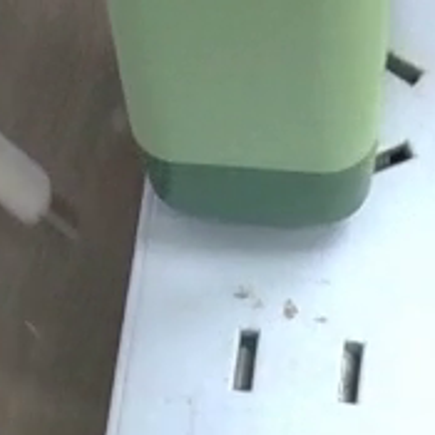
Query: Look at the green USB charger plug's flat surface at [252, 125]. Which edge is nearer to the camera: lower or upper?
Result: Upper.
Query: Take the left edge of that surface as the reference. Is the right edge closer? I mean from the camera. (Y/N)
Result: Y
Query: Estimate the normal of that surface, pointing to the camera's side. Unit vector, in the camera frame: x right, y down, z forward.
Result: (-0.14, 0.79, -0.60)
